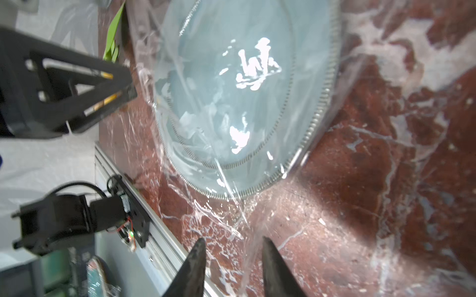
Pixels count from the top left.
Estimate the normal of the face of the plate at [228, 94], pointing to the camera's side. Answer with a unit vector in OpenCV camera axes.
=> (-0.59, 0.05, -0.80)
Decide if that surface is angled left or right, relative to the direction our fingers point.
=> left
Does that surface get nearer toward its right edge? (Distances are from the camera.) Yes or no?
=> yes
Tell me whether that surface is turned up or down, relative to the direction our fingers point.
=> up
